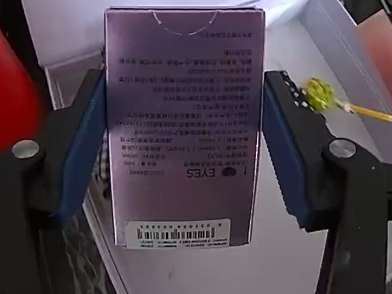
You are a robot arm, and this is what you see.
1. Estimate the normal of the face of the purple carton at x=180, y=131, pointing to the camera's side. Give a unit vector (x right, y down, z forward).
x=0.06, y=0.38, z=-0.92
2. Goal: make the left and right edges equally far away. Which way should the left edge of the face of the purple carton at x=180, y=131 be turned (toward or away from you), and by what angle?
Turn it away from me by 1°.
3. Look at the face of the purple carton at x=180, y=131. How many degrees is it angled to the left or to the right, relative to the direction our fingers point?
0°.
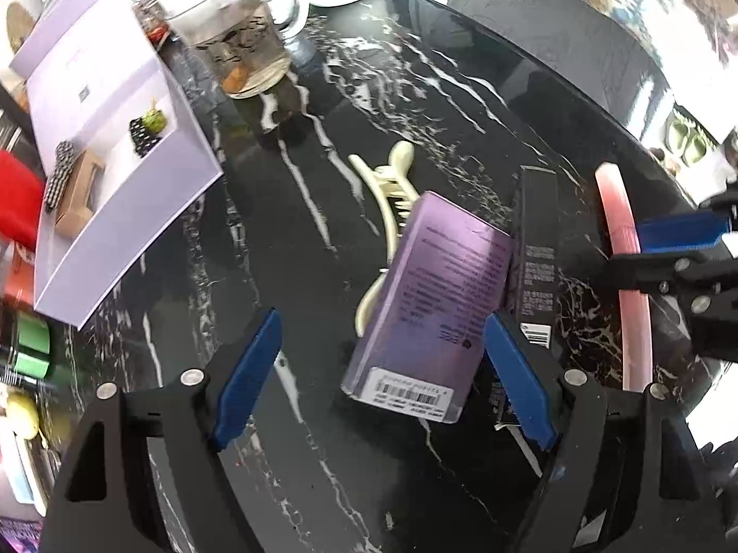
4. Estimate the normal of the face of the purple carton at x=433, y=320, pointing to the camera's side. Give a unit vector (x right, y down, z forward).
x=0.21, y=-0.08, z=-0.97
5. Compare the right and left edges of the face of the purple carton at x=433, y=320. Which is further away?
Right.
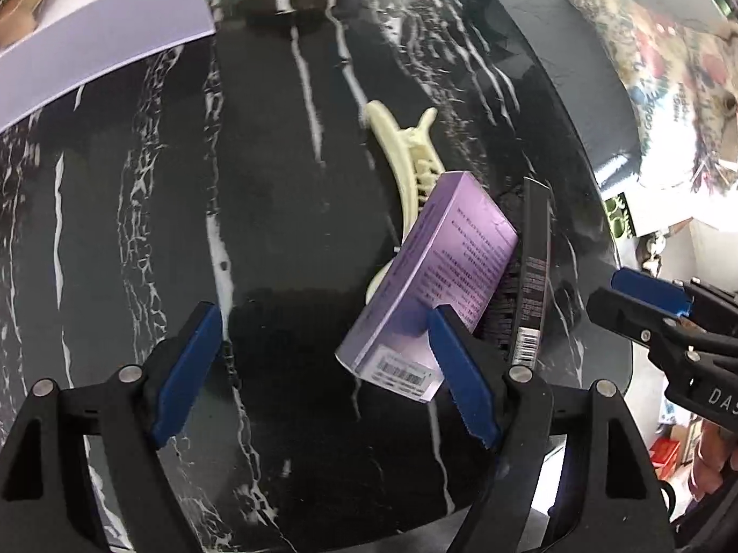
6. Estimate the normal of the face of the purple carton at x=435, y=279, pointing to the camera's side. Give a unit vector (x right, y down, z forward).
x=0.48, y=0.19, z=-0.86
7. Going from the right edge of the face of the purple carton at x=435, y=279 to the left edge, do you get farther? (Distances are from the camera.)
No.
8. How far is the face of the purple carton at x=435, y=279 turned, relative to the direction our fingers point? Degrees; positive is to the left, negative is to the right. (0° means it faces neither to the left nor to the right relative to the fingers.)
-20
